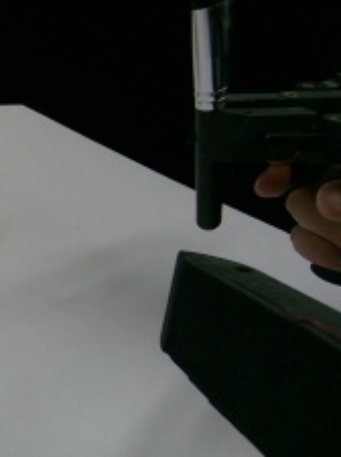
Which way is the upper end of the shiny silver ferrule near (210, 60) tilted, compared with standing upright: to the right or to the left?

Left.

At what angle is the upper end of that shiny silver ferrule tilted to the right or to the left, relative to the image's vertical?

Left by 1°.

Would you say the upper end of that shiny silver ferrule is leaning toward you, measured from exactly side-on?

Yes.

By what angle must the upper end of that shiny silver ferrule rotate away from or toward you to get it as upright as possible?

Turn it away from me by 20°.

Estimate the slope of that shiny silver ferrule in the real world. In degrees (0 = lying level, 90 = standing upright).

56°.

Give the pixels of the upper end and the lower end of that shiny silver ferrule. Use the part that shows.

(209, 6) and (211, 110)

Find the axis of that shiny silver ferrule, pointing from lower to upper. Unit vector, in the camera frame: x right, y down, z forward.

x=-0.07, y=-0.78, z=-0.63

